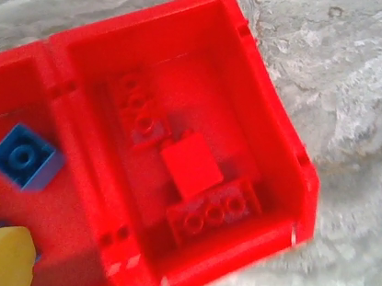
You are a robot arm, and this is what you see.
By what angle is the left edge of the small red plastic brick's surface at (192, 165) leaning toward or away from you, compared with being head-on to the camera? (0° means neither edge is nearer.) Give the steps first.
Normal (right, down, forward): x=0.04, y=-0.09, z=-0.99
Result: Toward by 3 degrees.

